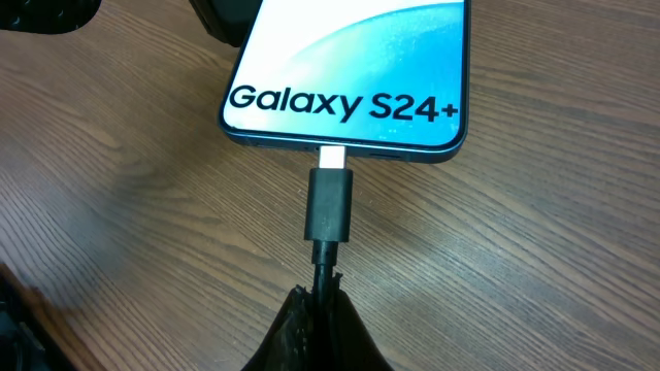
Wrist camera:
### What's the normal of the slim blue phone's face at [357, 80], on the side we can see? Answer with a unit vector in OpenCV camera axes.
x=-0.11, y=-0.34, z=-0.94

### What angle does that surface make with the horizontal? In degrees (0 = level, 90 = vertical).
7 deg

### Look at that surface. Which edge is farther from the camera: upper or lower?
upper

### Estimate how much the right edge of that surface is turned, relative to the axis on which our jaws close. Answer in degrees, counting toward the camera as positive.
6

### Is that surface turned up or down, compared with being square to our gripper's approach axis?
up

